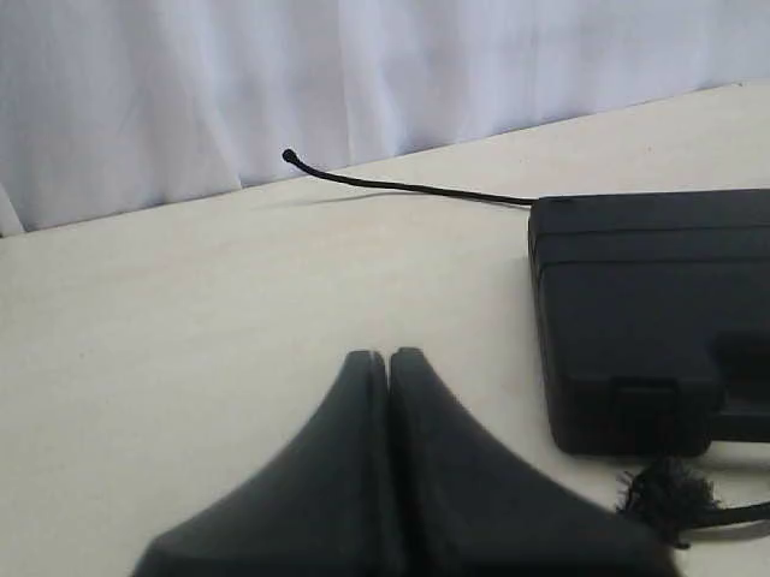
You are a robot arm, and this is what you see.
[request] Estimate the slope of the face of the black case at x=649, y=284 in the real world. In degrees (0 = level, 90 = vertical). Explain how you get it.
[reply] Normal (right, down, forward): [-0.08, -0.79, -0.61]
Up: [-0.08, -0.82, -0.57]
Result: 2°.
